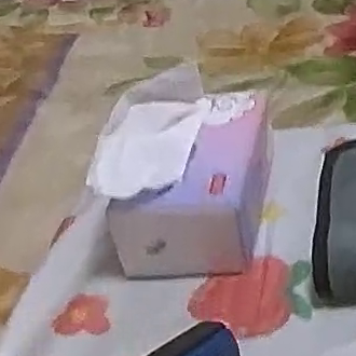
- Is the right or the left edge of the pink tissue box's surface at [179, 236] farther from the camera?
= left
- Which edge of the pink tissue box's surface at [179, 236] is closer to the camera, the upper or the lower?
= upper
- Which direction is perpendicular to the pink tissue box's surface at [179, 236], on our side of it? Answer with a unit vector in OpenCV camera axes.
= [-0.22, 0.51, -0.83]
